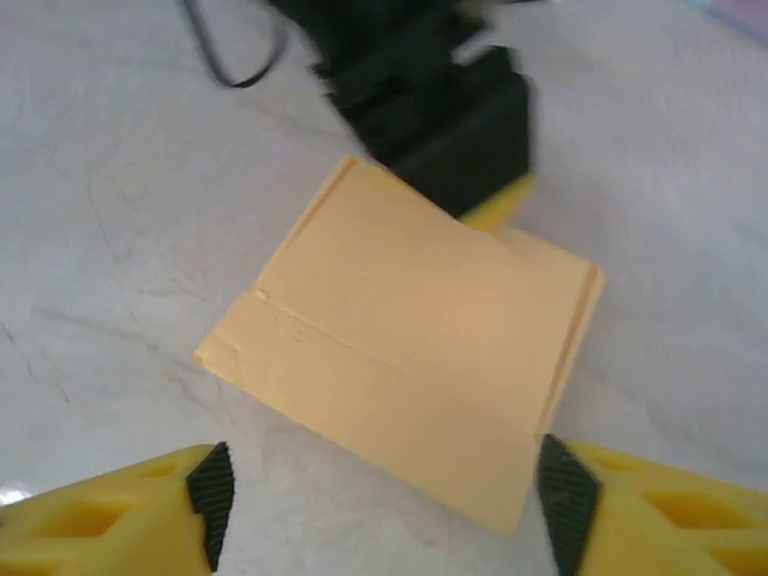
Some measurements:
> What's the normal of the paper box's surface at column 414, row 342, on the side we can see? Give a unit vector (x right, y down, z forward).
(0.13, -0.44, -0.89)
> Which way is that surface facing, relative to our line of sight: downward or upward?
Upward
